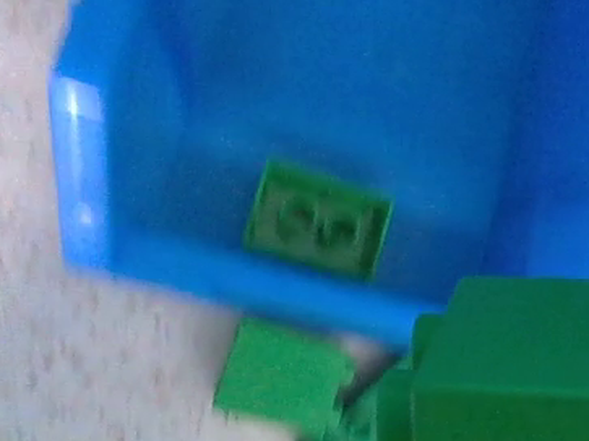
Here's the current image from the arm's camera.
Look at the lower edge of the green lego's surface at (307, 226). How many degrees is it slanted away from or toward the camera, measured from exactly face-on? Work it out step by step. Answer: Normal (right, down, forward): x=-0.04, y=0.03, z=-1.00
Result: 2 deg away.
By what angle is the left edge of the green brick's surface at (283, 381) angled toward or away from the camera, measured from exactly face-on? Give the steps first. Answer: Normal (right, down, forward): x=0.07, y=-0.09, z=-0.99
Result: 3 deg toward.
